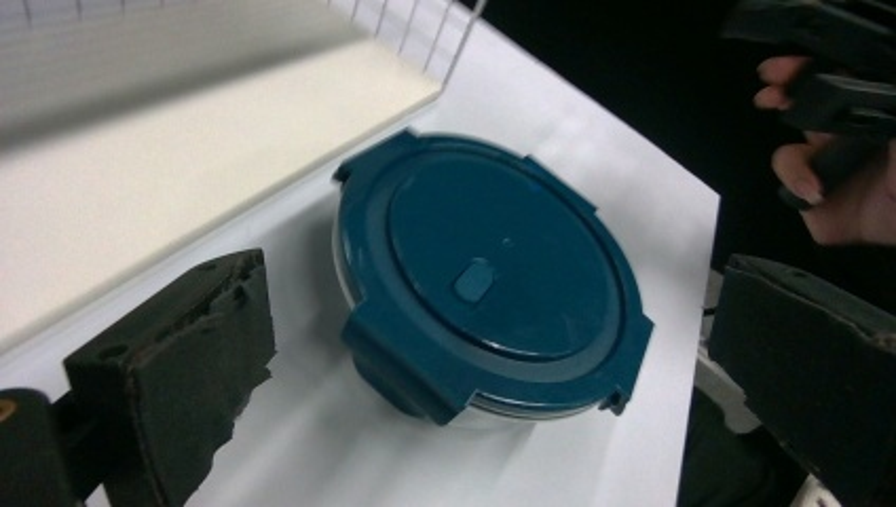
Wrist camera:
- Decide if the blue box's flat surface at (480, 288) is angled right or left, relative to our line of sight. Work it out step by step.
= Normal (right, down, forward): x=0.38, y=-0.59, z=-0.71
Result: Right.
